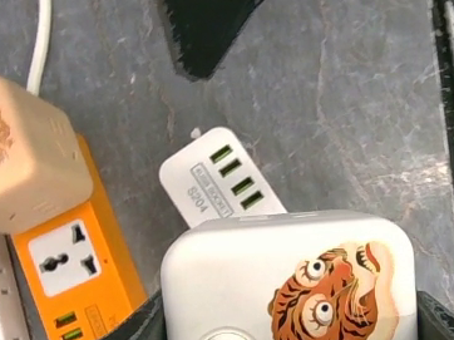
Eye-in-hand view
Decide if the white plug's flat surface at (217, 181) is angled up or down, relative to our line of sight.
Up
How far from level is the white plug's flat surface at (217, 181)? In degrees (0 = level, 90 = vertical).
2°
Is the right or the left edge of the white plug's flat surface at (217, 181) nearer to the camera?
The right edge
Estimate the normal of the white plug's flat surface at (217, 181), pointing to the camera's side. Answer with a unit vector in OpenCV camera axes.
x=-0.19, y=-0.24, z=-0.95
